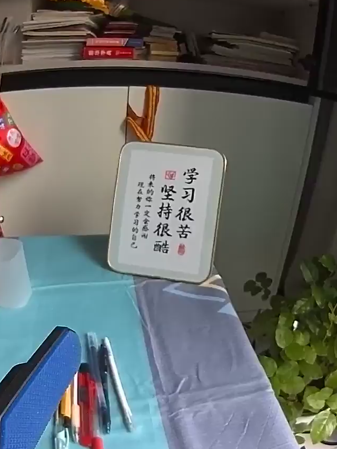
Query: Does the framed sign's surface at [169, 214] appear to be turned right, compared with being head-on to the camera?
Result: No
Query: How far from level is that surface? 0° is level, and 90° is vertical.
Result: 64 degrees
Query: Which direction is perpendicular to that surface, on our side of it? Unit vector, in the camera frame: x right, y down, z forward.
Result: (-0.15, 0.02, -0.99)
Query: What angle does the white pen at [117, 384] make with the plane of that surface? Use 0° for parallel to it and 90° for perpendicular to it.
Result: 53 degrees
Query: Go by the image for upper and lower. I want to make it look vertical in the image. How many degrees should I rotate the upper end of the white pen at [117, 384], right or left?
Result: Turn it 16 degrees right
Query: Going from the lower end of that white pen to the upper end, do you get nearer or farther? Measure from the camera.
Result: Farther
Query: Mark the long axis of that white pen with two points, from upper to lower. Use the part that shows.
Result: [105, 337] and [132, 430]
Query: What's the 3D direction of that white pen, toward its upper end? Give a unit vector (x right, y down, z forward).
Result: (-0.30, -0.46, 0.84)
